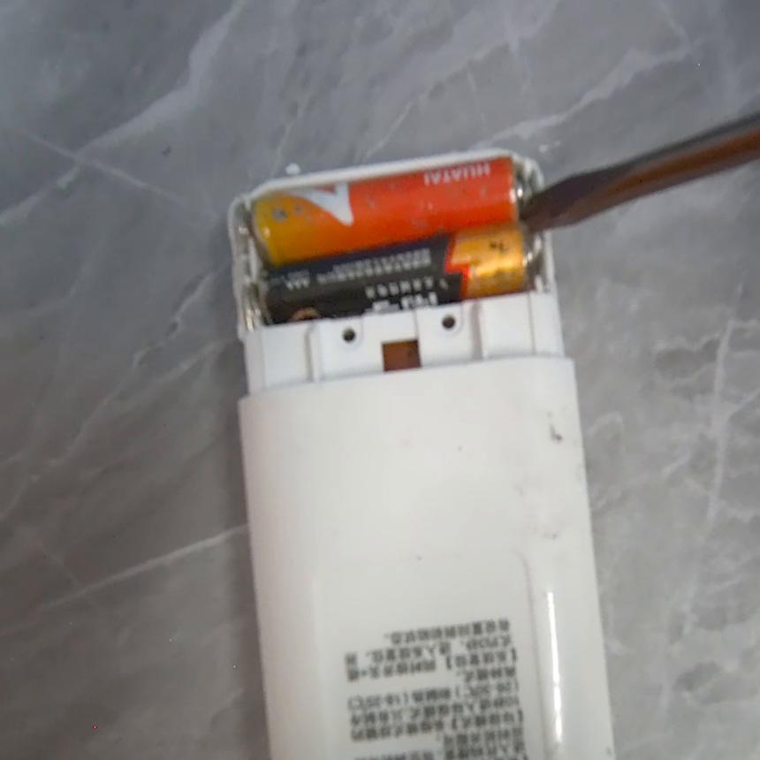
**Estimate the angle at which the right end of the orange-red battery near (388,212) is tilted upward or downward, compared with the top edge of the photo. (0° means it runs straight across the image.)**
10 deg upward

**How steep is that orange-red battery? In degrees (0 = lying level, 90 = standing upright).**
3 deg

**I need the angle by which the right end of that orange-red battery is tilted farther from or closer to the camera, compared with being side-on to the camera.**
6 deg closer to the camera

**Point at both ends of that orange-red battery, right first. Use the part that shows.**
(518,188) and (255,235)

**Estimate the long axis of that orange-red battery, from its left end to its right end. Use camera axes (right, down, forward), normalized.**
x=0.97, y=-0.16, z=-0.16

